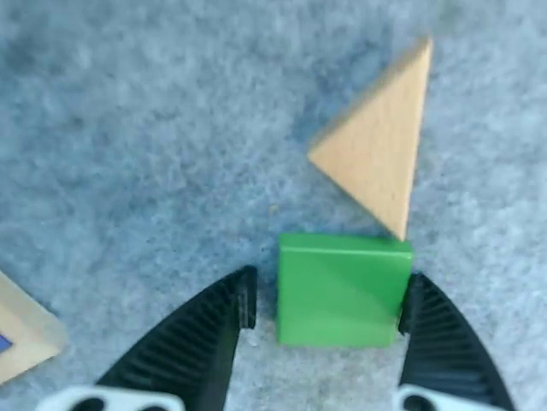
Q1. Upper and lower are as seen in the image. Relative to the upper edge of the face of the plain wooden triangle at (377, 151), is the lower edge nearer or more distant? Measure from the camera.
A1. more distant

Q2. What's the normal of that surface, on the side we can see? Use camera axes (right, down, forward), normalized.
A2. x=-0.14, y=0.58, z=-0.80

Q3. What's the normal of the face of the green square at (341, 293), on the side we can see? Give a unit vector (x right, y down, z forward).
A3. x=-0.03, y=0.46, z=-0.89

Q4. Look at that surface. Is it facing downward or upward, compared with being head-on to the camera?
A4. down

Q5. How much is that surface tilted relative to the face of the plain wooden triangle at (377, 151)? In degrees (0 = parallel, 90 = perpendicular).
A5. 11°

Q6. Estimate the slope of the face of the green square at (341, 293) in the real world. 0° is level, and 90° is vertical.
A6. 1°

